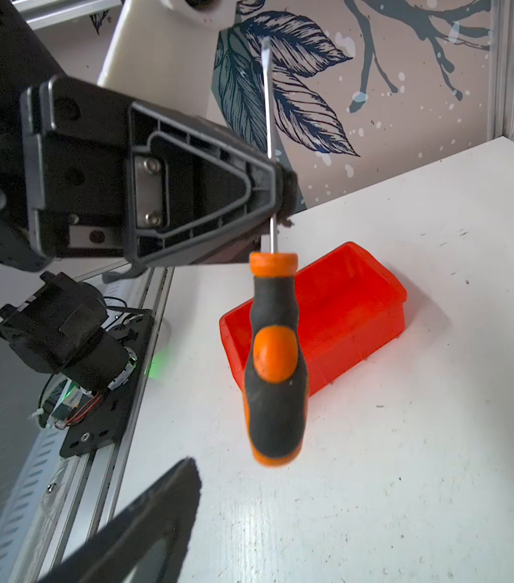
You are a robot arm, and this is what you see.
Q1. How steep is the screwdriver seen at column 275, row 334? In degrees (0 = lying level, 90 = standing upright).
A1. 42 degrees

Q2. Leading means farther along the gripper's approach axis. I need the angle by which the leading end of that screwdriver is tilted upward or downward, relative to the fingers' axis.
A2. upward by 60 degrees

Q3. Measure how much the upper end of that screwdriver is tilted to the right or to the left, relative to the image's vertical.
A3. to the left by 1 degree

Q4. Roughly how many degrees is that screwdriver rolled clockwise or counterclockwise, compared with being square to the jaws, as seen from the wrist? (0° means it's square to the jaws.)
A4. counterclockwise by 1 degree

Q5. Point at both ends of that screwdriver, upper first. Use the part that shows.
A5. column 274, row 214 and column 276, row 465

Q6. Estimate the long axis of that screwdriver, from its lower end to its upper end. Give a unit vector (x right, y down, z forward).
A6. (-0.01, -1.00, 0.05)

